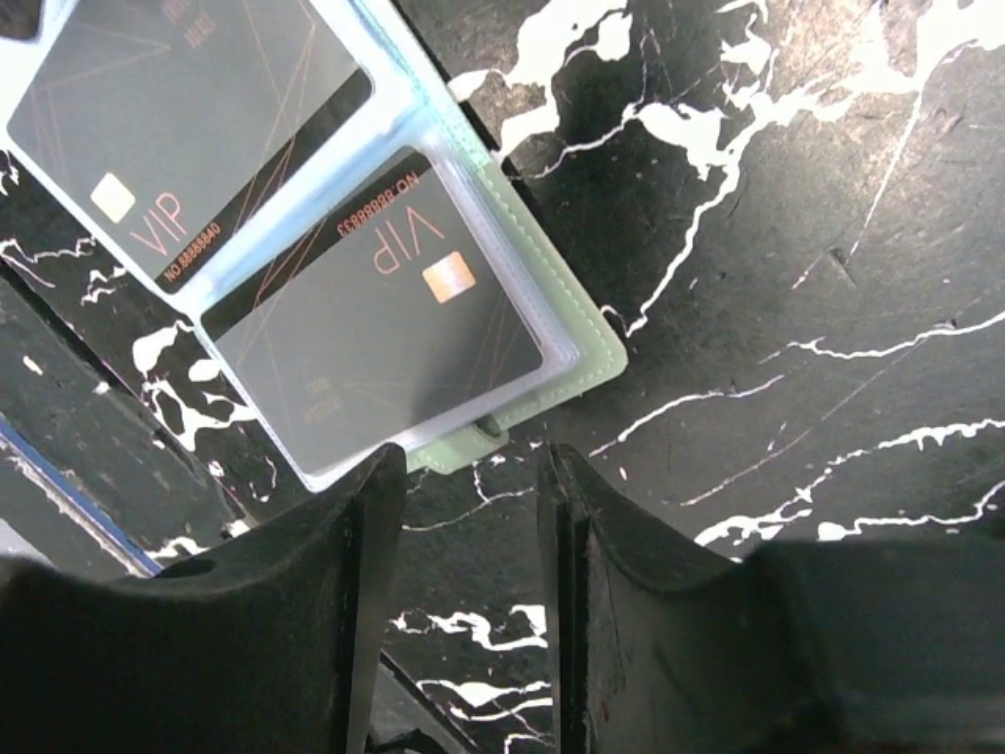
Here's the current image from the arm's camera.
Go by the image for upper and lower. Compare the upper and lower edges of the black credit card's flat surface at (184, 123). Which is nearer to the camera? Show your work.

Normal (right, down, forward): [-0.23, 0.50, -0.84]
Result: The upper edge.

